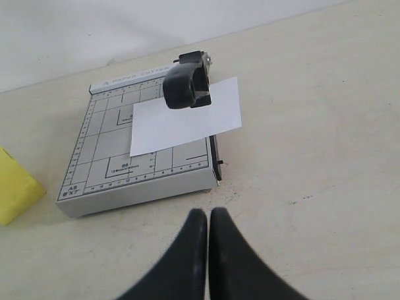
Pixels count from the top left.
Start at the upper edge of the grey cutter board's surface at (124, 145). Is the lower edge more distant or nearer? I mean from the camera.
Nearer
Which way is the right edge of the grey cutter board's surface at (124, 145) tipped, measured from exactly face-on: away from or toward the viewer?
Toward
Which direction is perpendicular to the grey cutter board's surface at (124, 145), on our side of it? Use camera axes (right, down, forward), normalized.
[-0.27, -0.68, -0.68]
